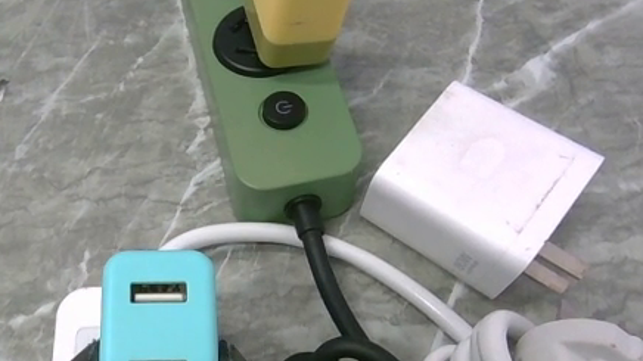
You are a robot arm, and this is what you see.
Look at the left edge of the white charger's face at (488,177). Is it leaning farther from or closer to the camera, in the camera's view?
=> Closer
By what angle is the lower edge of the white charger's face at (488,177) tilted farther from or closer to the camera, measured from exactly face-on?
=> Closer by 34 degrees
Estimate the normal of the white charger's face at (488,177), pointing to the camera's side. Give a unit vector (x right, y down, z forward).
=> (0.08, -0.54, -0.84)
